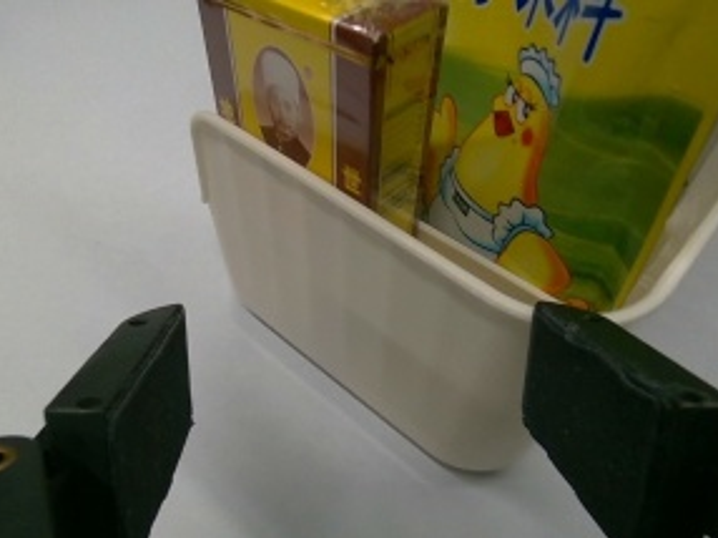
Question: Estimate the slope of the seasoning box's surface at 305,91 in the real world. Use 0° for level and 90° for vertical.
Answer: 88°

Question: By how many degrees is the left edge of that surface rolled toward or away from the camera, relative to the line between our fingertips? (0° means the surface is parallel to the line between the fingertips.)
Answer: 40° away from the camera

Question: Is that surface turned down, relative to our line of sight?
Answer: yes

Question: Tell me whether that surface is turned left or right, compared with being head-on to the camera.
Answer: left

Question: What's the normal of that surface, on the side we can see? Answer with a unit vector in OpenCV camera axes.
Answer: x=-0.59, y=0.52, z=-0.62

